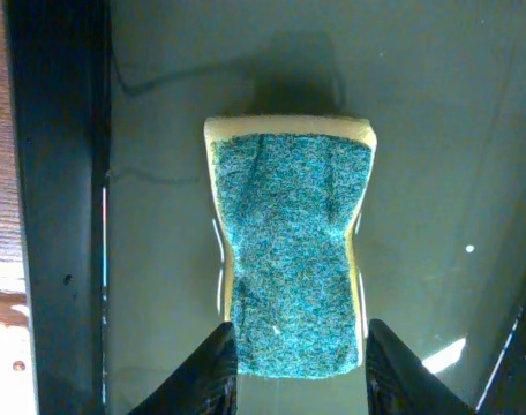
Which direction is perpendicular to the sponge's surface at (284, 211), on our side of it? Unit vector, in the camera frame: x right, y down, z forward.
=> (-0.11, 0.31, -0.94)
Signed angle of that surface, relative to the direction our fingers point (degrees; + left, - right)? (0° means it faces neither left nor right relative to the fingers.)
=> 0
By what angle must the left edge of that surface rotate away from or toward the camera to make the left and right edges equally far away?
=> turn it 3 deg toward the camera
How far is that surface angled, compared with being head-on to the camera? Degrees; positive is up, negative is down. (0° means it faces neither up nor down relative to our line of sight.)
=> -19
